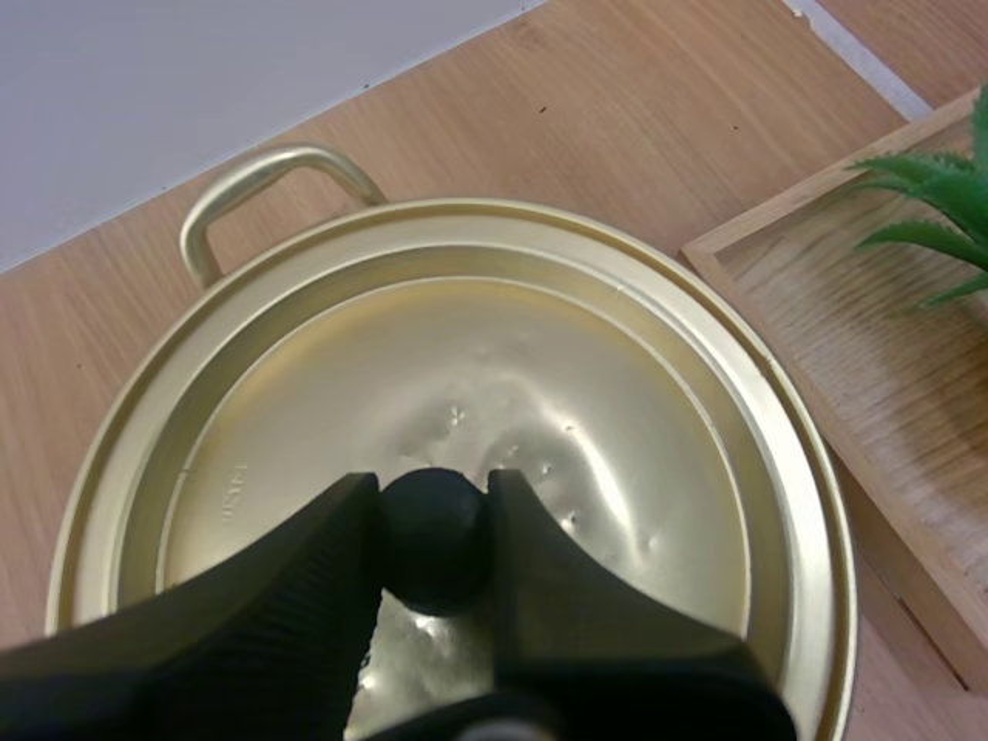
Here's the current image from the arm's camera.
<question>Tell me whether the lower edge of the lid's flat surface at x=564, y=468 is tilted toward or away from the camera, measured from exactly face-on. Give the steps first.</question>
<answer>Normal (right, down, forward): (-0.08, -0.34, -0.94)
Result: Toward the camera.</answer>
